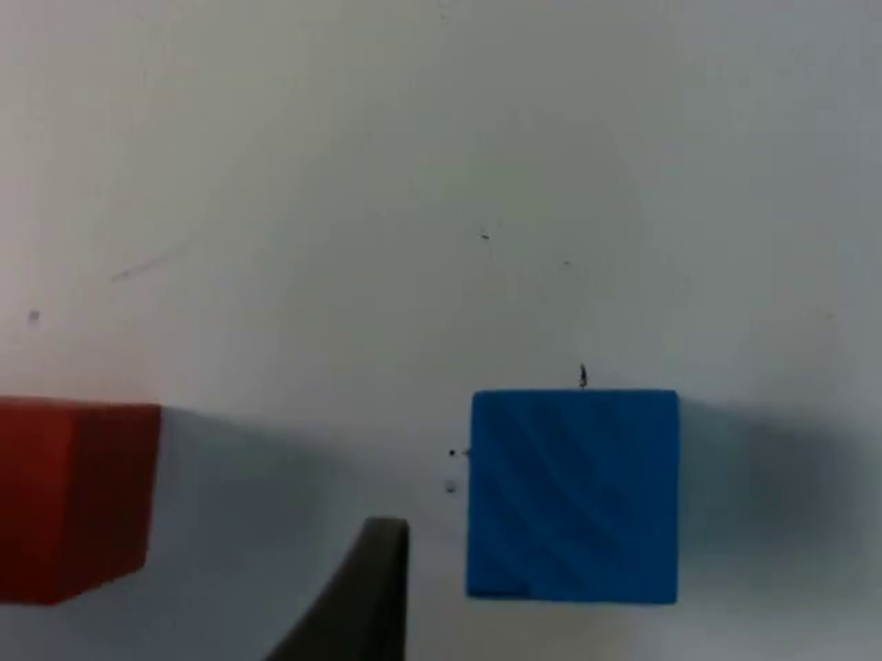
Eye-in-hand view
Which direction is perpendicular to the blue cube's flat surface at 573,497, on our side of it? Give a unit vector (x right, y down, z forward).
(-0.09, -0.15, -0.98)
